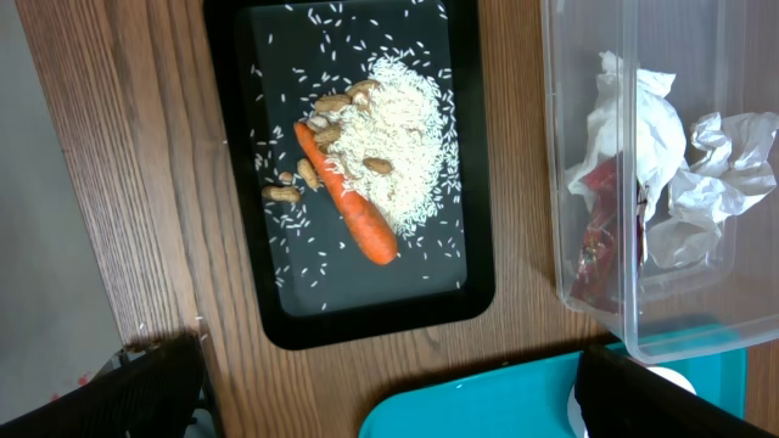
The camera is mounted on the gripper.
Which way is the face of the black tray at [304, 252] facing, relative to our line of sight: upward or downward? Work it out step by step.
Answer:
Normal (right, down, forward): x=0.17, y=0.19, z=-0.97
Result: Down
